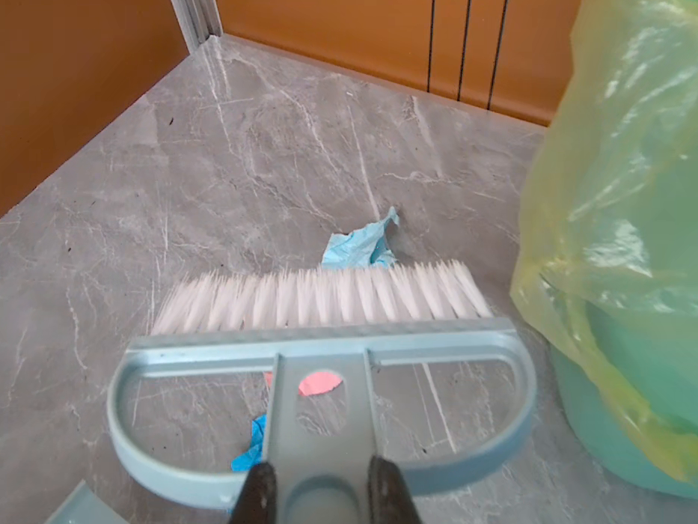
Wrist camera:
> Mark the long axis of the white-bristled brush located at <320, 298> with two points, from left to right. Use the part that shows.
<150, 309> and <489, 287>
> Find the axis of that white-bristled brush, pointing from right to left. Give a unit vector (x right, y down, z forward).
(-0.99, 0.06, -0.11)
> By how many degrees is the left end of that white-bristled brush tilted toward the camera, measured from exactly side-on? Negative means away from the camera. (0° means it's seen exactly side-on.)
3
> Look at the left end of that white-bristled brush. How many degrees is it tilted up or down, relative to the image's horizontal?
down by 4 degrees
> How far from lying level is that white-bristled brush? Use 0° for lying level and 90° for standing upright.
7 degrees
